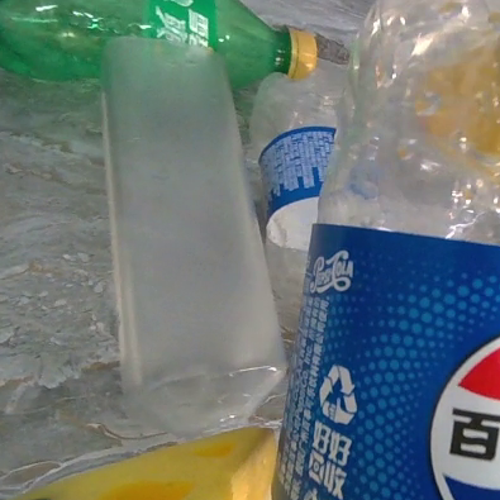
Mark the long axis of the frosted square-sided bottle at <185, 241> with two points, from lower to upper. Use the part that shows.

<217, 430> and <152, 39>

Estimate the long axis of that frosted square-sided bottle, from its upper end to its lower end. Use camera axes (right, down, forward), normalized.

x=0.18, y=0.87, z=-0.46

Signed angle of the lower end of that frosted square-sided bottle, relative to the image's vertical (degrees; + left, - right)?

-9

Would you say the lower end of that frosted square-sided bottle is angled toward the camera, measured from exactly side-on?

yes

